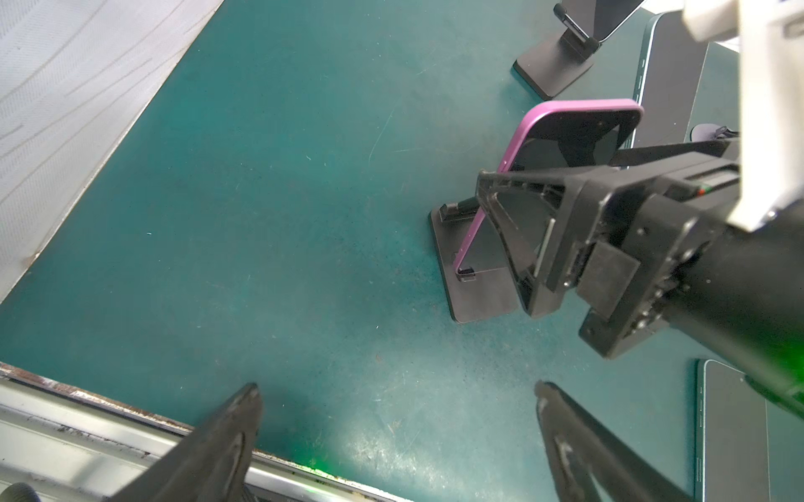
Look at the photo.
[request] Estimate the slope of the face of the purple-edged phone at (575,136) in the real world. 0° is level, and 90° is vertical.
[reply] 72 degrees
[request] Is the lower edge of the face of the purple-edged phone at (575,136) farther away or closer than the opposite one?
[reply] Farther away
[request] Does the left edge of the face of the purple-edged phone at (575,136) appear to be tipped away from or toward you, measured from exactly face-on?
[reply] Toward me
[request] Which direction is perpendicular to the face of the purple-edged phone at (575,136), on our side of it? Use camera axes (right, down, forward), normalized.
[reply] x=0.23, y=0.82, z=-0.52
